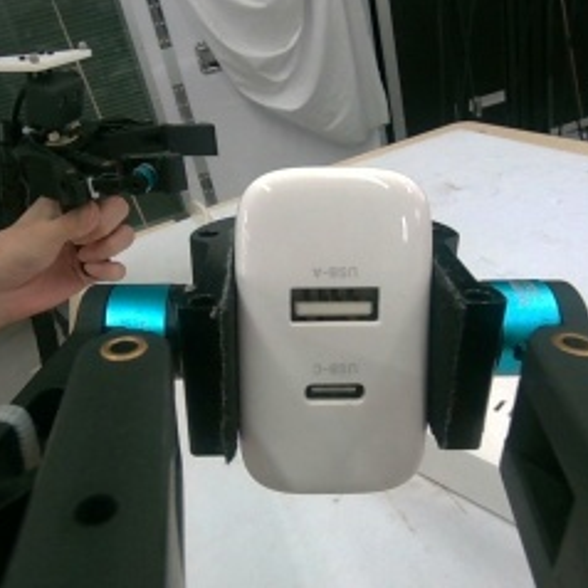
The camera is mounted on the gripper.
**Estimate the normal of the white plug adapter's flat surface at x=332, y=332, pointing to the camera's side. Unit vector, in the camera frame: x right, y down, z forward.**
(-0.01, 0.13, -0.99)

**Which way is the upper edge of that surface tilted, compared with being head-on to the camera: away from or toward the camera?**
toward

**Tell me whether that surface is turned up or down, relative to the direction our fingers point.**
up

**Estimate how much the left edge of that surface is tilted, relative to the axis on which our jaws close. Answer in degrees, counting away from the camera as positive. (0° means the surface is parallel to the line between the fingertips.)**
3

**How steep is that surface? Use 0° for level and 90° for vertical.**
69 degrees

